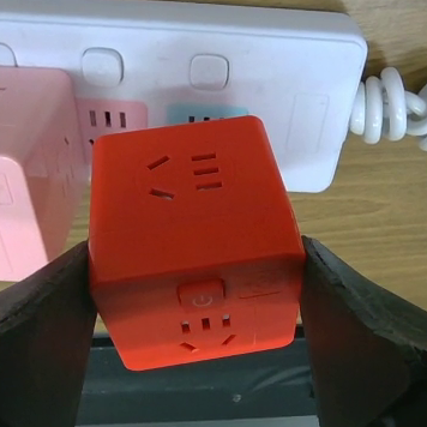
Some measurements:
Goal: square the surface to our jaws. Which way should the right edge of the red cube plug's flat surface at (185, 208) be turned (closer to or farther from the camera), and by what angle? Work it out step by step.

Normal (right, down, forward): [-0.03, -0.62, -0.79]
Line between the fingertips: [1.00, -0.01, -0.02]
Result: Turn it farther from the camera by 1 degree.

